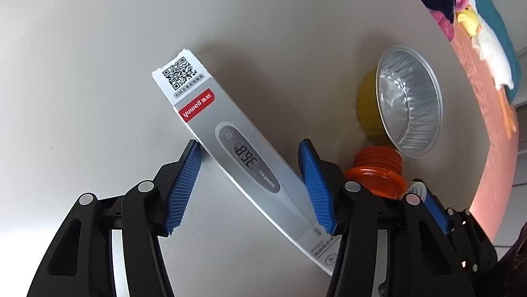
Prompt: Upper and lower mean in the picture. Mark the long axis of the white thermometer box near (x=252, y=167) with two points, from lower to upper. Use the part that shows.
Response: (x=340, y=266) and (x=172, y=58)

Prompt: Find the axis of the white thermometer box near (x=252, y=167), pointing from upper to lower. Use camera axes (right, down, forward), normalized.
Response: [0.61, 0.78, 0.09]

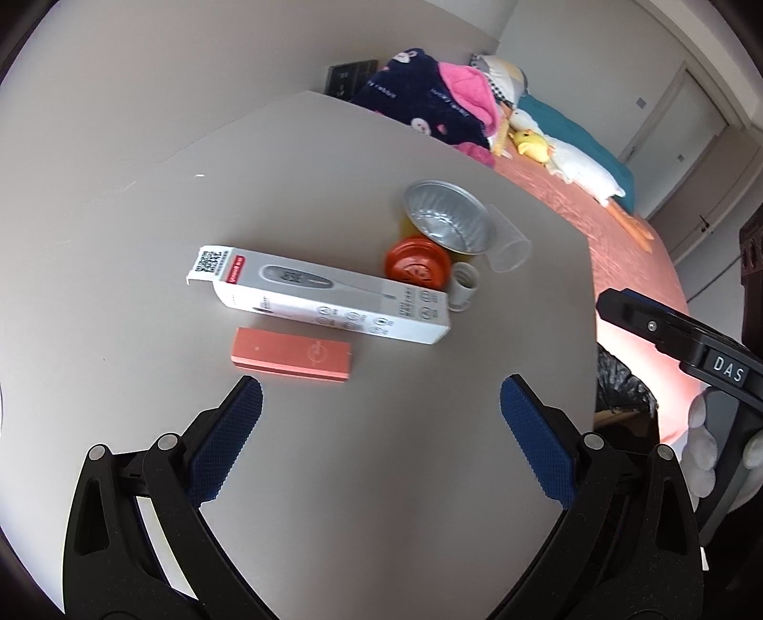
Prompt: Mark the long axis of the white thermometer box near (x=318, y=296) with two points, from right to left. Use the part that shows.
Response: (x=450, y=325) and (x=189, y=266)

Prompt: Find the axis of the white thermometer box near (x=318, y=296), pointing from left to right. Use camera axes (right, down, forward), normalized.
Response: [0.96, 0.21, 0.19]

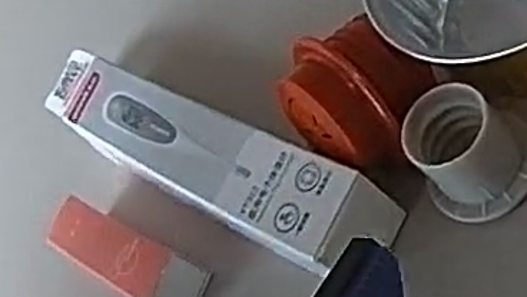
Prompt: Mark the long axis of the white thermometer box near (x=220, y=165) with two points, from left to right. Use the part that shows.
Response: (x=58, y=69) and (x=389, y=252)

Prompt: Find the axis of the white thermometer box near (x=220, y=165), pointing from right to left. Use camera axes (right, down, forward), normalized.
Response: [-0.63, -0.29, 0.72]

